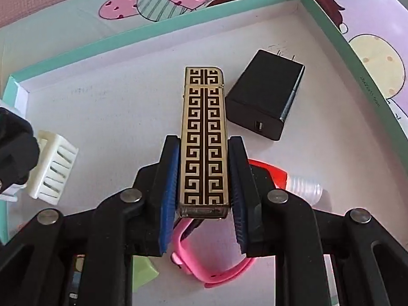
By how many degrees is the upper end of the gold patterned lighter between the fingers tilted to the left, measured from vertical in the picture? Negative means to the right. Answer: 1
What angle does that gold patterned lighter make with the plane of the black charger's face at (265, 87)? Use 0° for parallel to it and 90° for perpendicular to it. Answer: 9°
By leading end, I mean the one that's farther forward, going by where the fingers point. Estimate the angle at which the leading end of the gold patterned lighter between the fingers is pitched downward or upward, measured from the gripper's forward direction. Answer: up by 25°
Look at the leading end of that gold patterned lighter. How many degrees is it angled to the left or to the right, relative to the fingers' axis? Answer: left by 1°
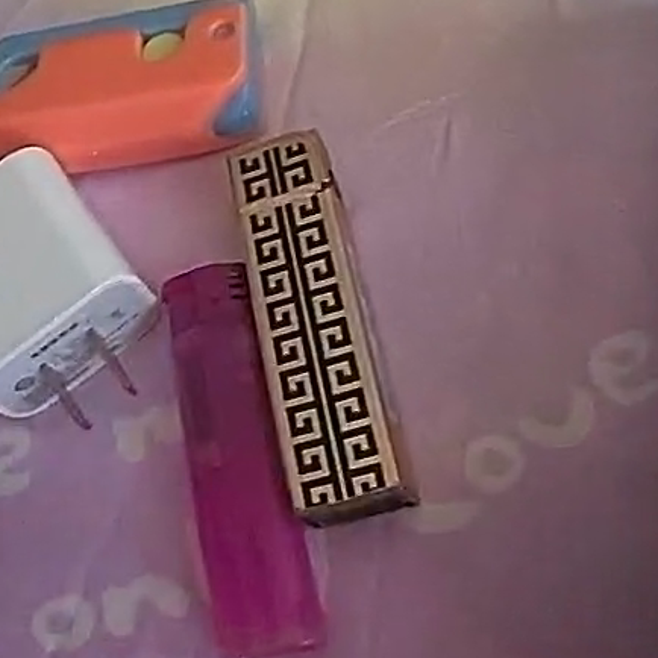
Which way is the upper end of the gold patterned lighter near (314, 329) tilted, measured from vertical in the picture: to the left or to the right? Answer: left
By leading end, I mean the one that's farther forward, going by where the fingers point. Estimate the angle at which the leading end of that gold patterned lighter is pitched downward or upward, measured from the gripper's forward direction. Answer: up by 34°
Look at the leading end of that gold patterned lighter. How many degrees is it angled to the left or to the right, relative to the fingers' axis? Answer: left by 13°
